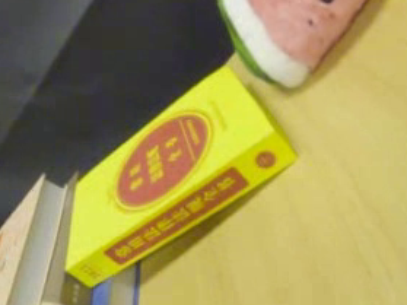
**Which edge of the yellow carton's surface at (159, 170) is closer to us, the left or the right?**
the right edge

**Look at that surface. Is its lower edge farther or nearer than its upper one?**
nearer

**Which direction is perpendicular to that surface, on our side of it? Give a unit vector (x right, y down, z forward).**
(-0.59, -0.61, -0.53)

